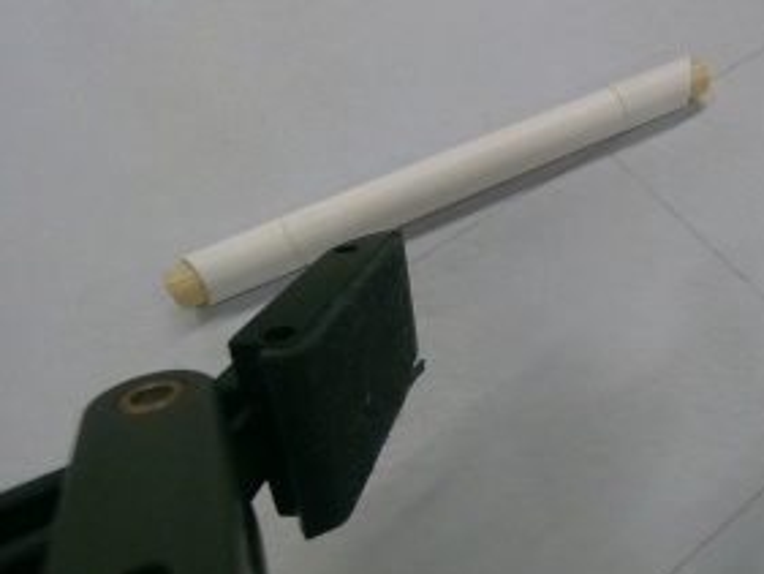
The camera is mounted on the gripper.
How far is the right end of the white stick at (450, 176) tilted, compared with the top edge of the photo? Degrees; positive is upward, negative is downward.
22

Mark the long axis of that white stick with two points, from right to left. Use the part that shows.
(709, 73) and (167, 291)

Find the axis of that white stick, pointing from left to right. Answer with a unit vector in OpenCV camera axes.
(0.91, -0.42, -0.07)

